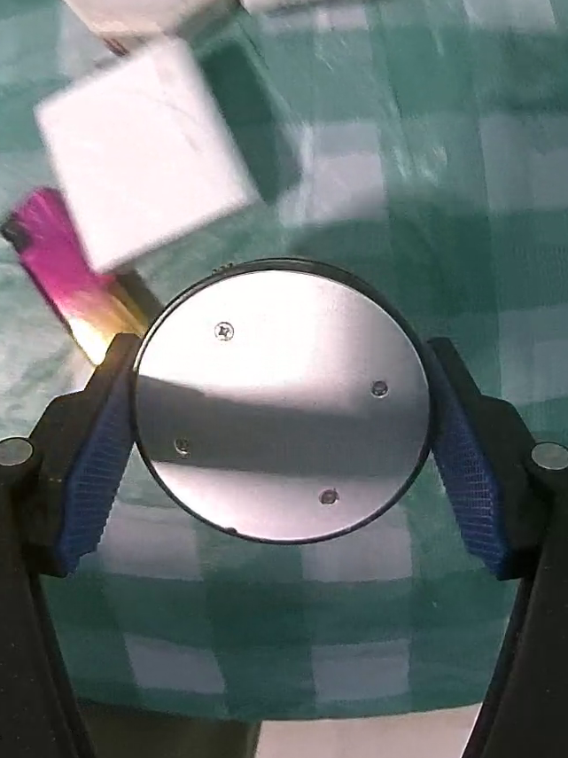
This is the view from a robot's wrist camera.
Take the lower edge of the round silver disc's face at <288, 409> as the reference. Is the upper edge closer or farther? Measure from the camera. Closer
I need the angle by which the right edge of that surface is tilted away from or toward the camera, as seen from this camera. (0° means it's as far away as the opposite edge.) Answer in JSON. {"direction": "toward", "degrees": 2}
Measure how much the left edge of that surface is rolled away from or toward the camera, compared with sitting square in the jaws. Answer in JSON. {"direction": "away", "degrees": 3}
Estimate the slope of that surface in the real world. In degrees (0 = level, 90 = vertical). 1°
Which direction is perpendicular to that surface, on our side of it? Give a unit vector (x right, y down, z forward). x=-0.05, y=0.21, z=-0.98
